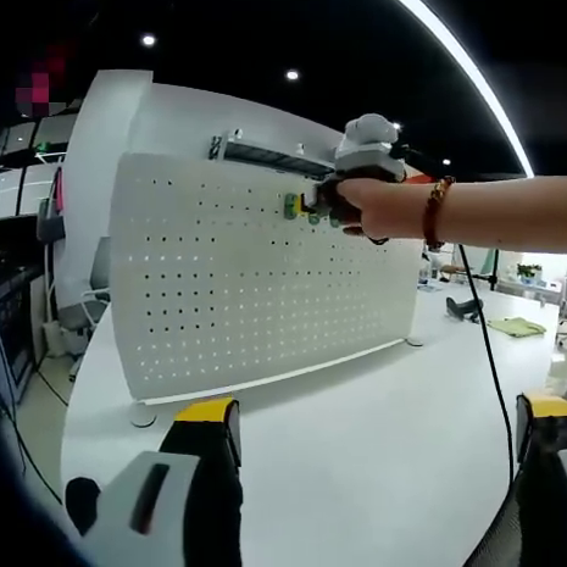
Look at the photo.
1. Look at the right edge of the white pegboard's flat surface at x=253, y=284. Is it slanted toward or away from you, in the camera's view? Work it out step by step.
Normal (right, down, forward): [0.46, 0.20, -0.86]
Result: away from me
